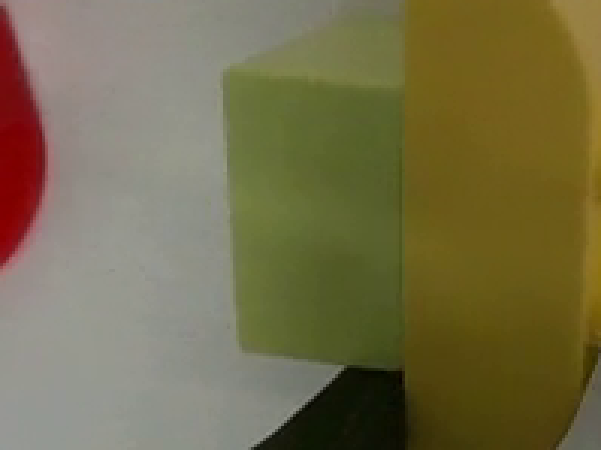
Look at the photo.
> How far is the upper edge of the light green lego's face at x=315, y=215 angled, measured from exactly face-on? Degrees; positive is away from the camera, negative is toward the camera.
-21
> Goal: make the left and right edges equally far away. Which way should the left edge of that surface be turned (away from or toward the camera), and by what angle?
turn it 24 degrees toward the camera
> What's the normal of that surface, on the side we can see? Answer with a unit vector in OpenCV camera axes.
(-0.39, 0.33, -0.86)
